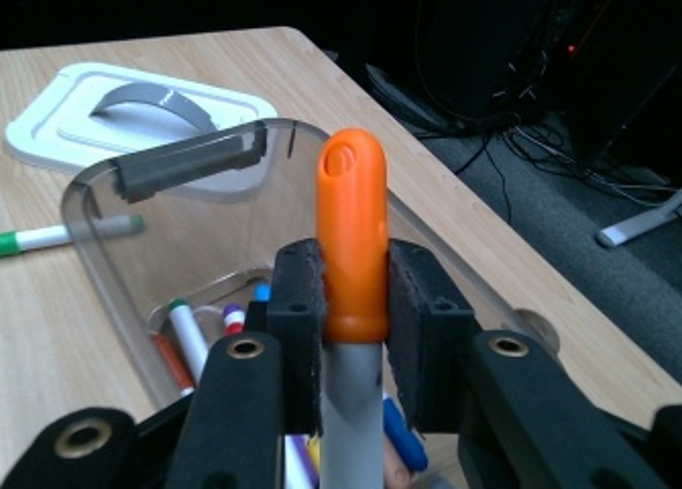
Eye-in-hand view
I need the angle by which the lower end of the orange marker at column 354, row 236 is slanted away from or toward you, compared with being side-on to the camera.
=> toward me by 10°
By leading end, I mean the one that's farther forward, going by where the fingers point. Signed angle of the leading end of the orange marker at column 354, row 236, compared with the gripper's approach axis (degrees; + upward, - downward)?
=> 64
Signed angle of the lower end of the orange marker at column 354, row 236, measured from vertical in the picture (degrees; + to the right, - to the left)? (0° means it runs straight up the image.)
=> 3
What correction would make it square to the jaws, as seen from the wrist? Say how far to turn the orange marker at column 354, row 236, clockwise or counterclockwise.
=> turn it clockwise by 3°
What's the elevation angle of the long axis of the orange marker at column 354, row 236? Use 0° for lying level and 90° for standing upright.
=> 31°
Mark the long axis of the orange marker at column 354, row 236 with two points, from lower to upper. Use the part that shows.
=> column 360, row 343 and column 347, row 129
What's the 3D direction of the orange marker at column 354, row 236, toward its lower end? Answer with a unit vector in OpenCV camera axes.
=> x=0.05, y=0.99, z=-0.15
